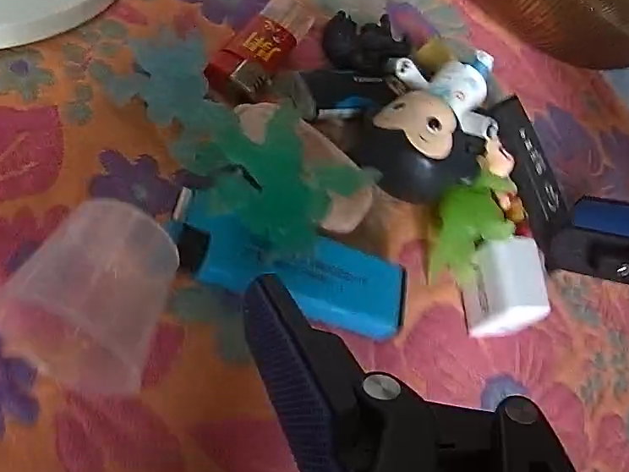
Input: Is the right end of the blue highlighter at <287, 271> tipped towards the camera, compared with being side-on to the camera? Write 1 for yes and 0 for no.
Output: 0
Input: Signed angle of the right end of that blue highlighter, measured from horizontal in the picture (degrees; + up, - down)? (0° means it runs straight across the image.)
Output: -18
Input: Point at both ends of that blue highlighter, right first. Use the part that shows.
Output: <408, 307> and <165, 231>
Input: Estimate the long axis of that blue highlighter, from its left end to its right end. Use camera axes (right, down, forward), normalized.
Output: [0.88, 0.30, 0.36]
